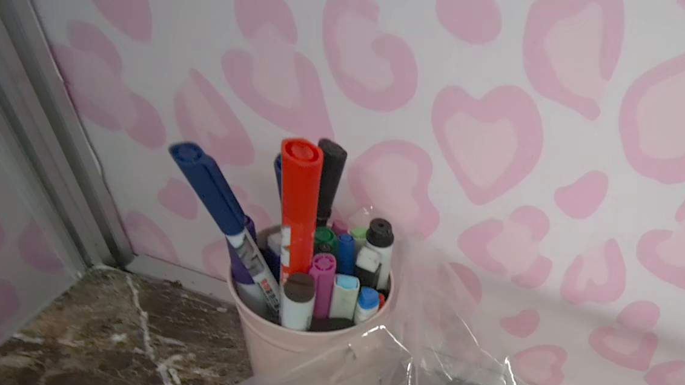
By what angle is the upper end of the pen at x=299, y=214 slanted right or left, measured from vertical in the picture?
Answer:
Right by 3 degrees.
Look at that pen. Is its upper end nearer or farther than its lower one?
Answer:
Nearer.
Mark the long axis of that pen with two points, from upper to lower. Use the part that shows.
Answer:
x=302, y=138 and x=295, y=283
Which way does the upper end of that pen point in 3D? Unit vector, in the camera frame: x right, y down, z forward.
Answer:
x=0.16, y=-0.77, z=-0.61
